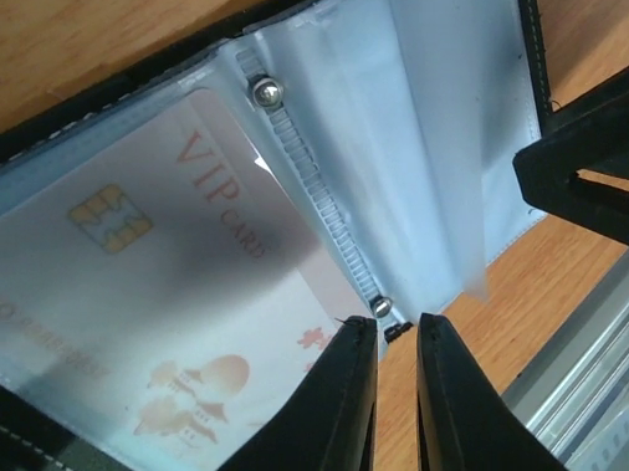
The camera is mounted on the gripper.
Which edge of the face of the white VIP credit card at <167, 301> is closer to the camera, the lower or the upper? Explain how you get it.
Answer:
Normal (right, down, forward): x=0.44, y=0.43, z=-0.79
Result: The upper edge.
